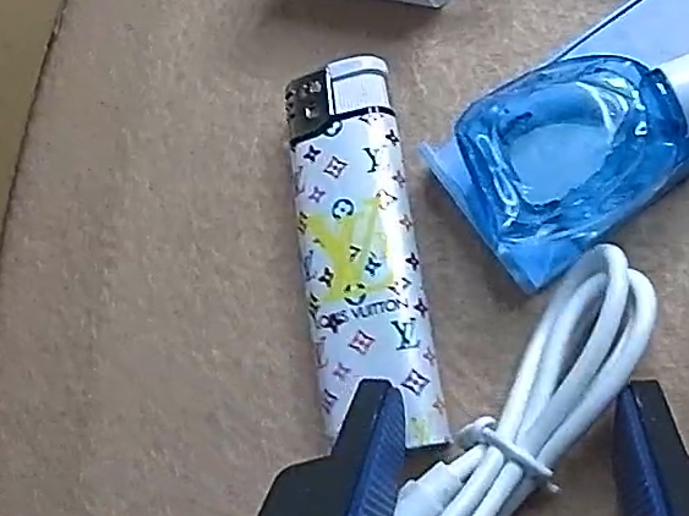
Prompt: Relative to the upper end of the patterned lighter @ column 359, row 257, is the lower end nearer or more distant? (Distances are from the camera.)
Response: nearer

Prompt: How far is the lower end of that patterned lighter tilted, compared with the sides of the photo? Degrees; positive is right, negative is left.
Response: 10

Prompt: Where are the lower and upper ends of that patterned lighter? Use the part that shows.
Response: column 396, row 452 and column 330, row 60

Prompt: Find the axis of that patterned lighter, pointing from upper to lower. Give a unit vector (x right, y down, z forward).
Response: x=0.15, y=0.93, z=-0.35

